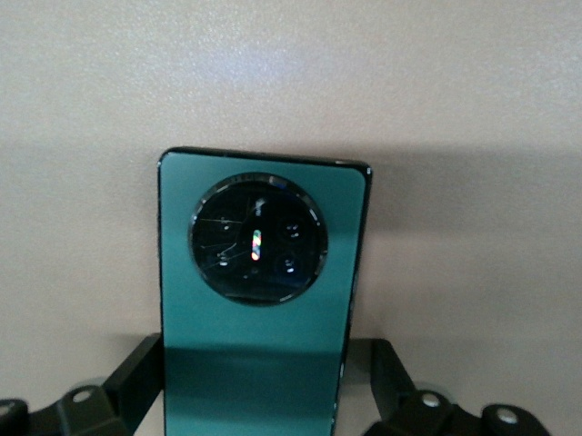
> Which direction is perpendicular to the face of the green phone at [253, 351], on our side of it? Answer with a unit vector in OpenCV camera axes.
[-0.03, 0.26, -0.96]
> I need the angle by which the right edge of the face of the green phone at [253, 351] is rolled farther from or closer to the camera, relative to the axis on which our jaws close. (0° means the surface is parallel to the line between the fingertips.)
2 deg closer to the camera
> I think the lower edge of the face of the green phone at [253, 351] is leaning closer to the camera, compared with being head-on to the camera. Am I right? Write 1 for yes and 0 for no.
0
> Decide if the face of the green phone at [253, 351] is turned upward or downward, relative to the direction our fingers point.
downward
